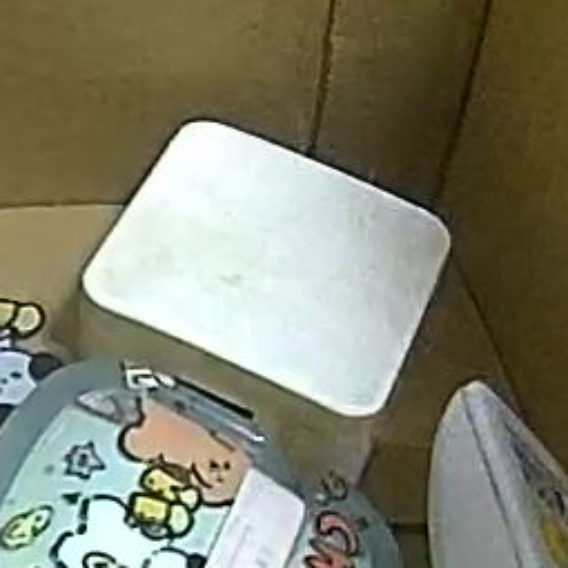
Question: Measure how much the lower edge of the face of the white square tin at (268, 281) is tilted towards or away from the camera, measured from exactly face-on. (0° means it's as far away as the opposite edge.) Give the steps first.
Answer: Normal (right, down, forward): [0.19, -0.70, -0.69]
Result: 45° towards the camera

